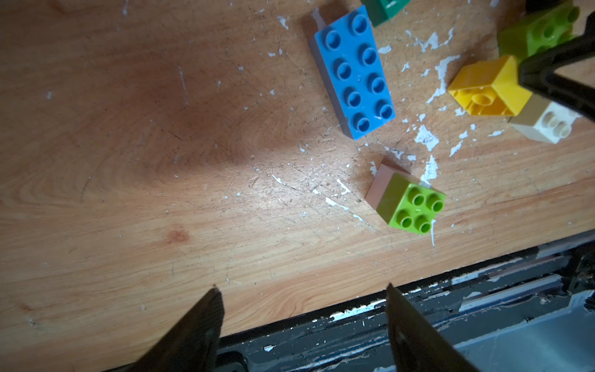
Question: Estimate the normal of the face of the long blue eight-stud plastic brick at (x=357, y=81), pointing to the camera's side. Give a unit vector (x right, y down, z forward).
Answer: (0.12, 0.39, -0.91)

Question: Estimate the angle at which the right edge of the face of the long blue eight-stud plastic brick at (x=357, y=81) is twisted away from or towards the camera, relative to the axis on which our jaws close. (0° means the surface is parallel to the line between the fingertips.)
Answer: away by 8°

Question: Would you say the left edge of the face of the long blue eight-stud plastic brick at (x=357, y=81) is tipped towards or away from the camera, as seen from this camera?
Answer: towards

